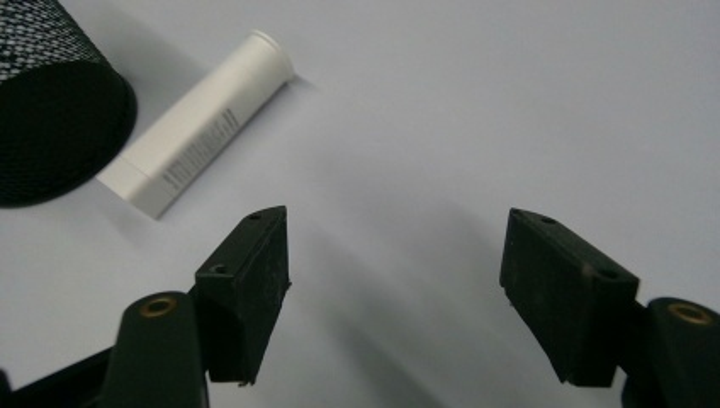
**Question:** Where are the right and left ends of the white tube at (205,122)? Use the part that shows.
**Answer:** (281,49) and (125,200)

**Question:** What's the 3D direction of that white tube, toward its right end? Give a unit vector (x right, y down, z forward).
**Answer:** [0.59, -0.75, 0.29]

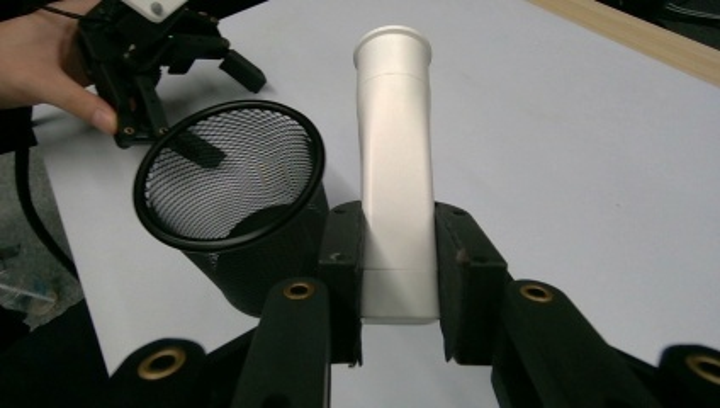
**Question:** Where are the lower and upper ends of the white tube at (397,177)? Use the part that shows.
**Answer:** (400,322) and (394,25)

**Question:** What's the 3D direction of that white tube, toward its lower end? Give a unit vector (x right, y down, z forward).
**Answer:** [-0.02, 0.93, -0.36]

